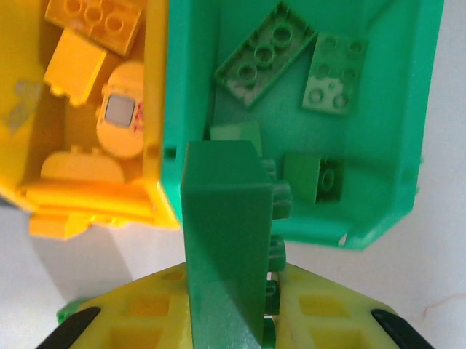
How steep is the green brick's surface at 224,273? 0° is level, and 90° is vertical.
20 deg
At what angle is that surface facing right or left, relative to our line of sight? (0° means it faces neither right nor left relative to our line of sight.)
5 deg right
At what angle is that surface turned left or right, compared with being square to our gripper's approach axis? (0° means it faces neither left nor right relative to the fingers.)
6 deg right
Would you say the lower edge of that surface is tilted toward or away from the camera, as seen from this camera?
away from the camera
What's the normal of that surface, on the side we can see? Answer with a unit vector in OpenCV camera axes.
[0.09, 0.40, -0.91]
